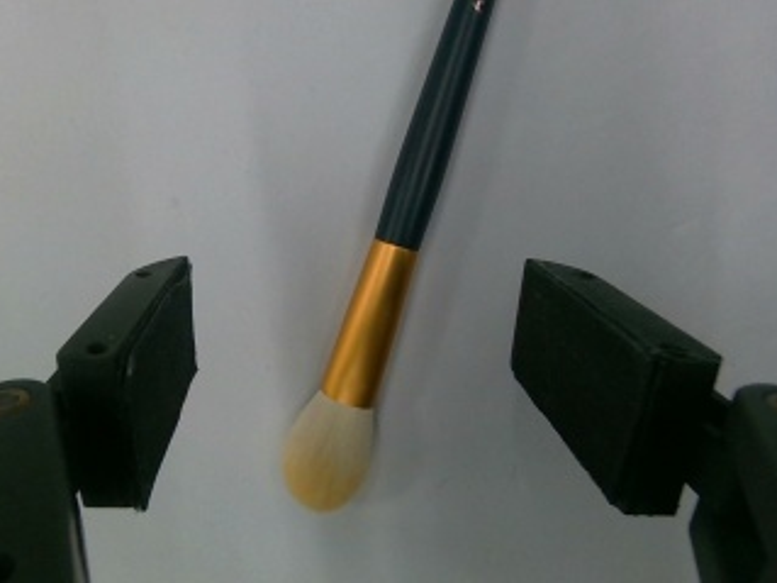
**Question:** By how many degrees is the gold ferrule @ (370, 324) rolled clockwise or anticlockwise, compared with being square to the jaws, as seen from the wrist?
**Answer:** clockwise by 18 deg

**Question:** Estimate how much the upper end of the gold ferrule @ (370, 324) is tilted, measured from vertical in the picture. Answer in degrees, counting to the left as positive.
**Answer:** -20

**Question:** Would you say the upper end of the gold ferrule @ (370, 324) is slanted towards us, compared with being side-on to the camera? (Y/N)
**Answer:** Y

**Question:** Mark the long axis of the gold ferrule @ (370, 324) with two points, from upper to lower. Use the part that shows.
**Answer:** (397, 246) and (342, 402)

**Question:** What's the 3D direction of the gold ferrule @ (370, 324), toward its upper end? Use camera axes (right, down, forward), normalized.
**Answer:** (0.33, -0.93, -0.15)

